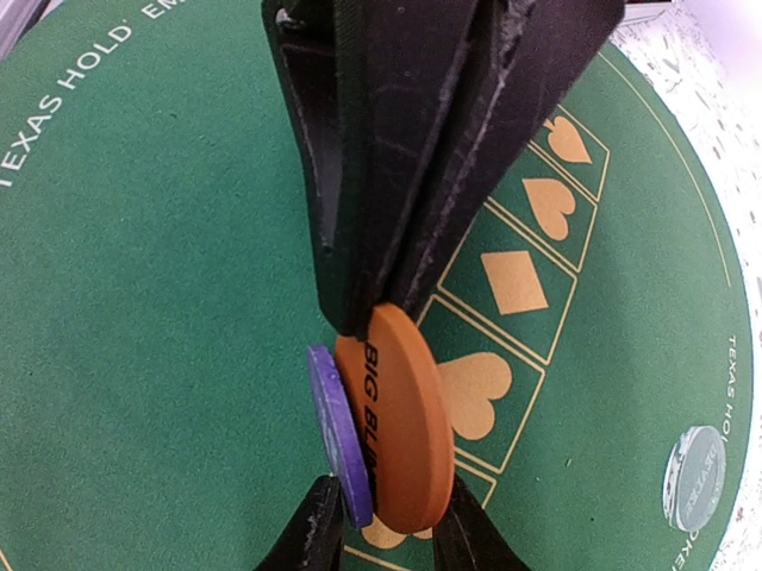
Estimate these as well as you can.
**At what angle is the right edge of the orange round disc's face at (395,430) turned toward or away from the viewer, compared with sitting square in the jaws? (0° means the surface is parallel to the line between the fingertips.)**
62° toward the viewer.

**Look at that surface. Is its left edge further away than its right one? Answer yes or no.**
Yes.

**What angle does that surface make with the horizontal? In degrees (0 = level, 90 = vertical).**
83°.

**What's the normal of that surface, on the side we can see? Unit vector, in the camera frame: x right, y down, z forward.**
x=-0.89, y=0.07, z=-0.45

